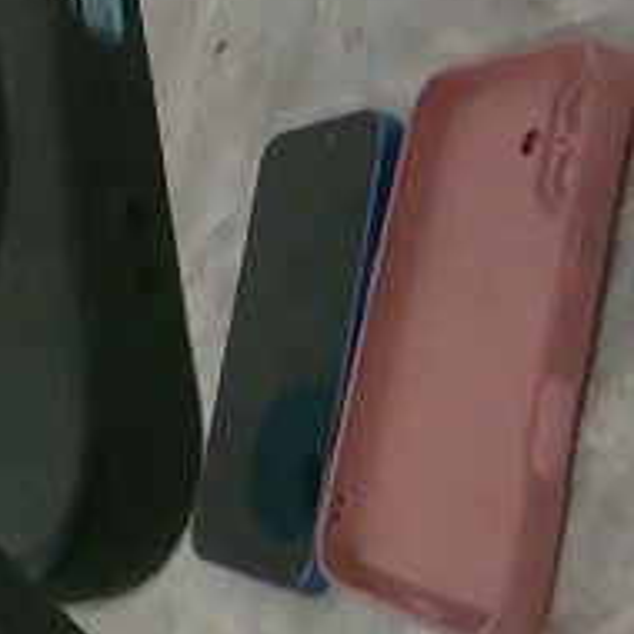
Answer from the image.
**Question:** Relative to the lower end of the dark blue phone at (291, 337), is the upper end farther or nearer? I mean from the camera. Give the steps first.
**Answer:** Ends: upper (330, 104); lower (249, 576)
Axis, lower to upper (right, down, forward): [0.18, -0.97, 0.15]
Result: Farther.

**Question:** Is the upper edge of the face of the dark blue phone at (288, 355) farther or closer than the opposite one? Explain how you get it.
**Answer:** Normal (right, down, forward): [-0.83, -0.24, -0.50]
Result: Farther.

